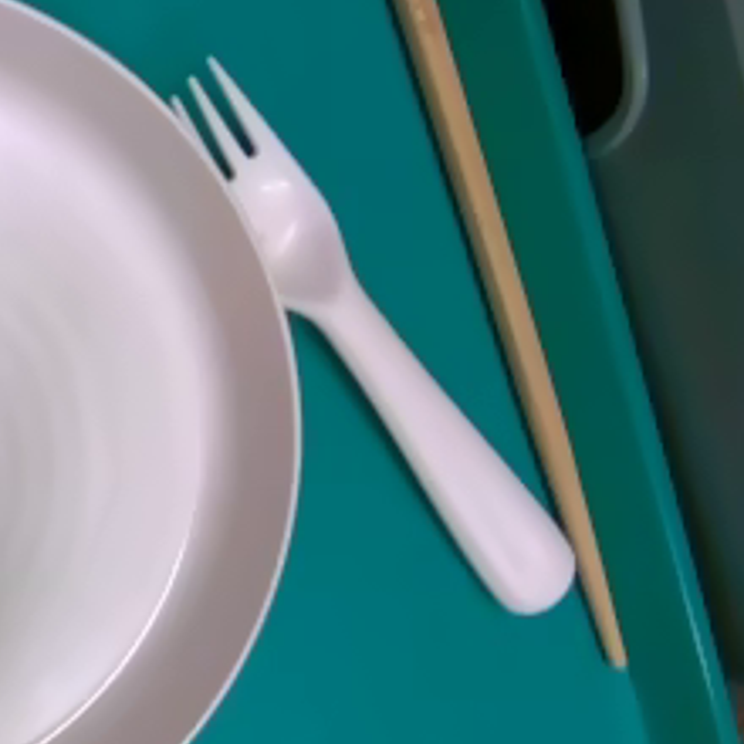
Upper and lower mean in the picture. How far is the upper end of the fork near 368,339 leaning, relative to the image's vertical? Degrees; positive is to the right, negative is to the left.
-34
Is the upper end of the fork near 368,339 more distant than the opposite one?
No
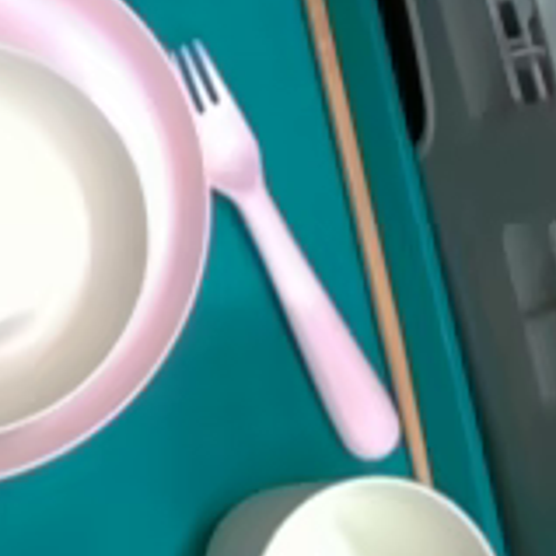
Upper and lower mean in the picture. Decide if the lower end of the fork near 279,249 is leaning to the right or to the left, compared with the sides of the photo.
To the right
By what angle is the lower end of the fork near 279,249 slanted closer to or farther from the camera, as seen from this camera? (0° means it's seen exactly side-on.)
Farther from the camera by 2 degrees
